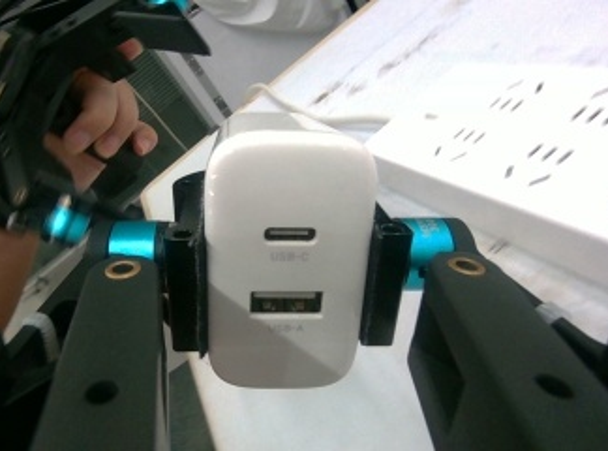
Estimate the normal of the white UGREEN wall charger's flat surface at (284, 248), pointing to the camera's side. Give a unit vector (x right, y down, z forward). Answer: [0.20, 0.38, -0.90]
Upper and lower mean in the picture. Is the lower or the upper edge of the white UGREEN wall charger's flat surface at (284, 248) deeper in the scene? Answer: the lower edge
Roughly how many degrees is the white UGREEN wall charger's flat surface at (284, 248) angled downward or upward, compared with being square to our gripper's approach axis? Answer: 4° downward
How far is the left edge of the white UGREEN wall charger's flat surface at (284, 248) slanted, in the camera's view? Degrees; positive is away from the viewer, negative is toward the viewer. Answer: -10
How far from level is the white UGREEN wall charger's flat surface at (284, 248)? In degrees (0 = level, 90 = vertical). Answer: 81°
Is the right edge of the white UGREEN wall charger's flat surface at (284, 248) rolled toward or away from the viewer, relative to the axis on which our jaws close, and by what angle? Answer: 3° away from the viewer
